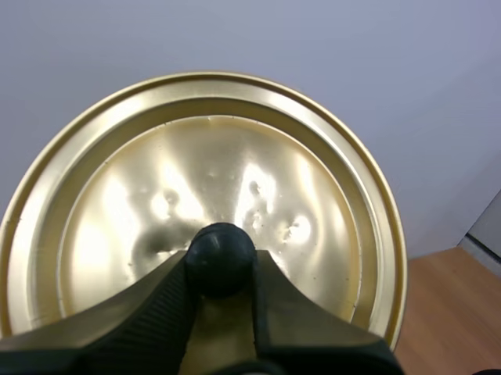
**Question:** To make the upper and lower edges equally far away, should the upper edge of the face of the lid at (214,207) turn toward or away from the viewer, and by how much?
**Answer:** turn it toward the viewer by 5°

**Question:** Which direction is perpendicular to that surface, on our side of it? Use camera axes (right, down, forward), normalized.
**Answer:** x=0.12, y=-0.16, z=-0.98

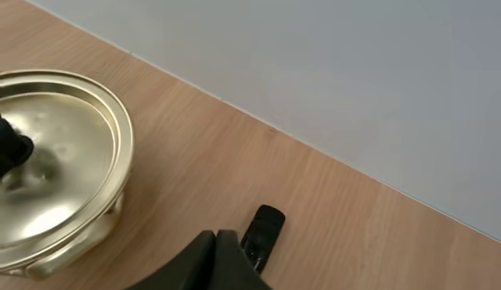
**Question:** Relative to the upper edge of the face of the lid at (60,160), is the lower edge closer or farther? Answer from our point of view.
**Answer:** closer

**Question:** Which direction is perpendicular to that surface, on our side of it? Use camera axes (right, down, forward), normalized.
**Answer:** x=0.15, y=-0.56, z=-0.81

